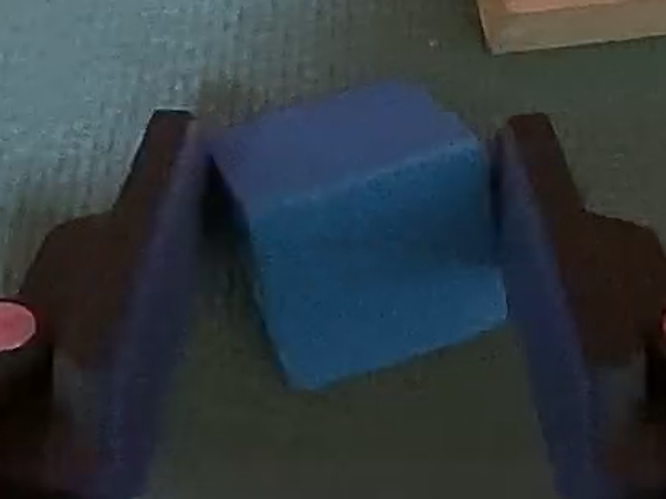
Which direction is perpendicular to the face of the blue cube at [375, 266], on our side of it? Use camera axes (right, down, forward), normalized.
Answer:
(0.21, 0.48, -0.85)
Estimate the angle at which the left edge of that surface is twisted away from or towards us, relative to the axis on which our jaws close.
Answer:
Towards by 13°
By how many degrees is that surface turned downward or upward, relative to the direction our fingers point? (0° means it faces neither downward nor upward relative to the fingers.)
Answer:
Up by 7°
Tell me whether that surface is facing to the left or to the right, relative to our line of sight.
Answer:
Right
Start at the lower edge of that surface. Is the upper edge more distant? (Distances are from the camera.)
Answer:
No
